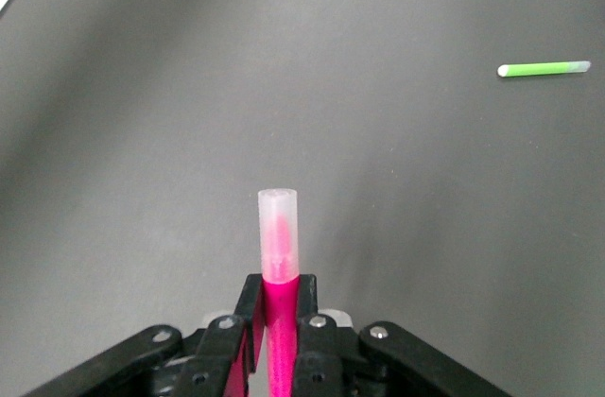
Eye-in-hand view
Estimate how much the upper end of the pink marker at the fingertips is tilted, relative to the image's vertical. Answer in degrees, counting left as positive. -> 1
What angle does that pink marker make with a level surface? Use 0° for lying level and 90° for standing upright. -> 19 deg
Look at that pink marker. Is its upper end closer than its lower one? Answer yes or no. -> yes
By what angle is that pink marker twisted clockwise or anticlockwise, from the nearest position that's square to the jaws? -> 0 deg
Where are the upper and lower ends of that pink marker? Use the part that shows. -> (277, 189) and (282, 396)
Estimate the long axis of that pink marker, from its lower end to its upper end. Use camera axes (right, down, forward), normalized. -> (-0.01, -0.98, -0.20)
